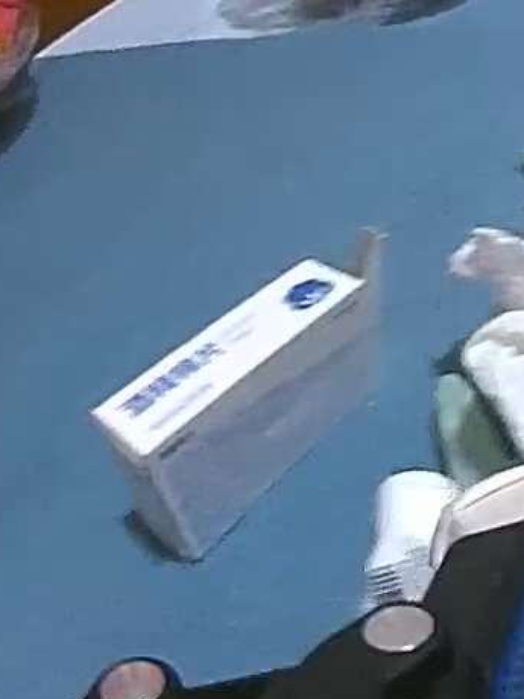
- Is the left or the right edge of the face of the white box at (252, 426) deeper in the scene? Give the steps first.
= Normal (right, down, forward): (0.66, 0.40, -0.64)
Result: Right.
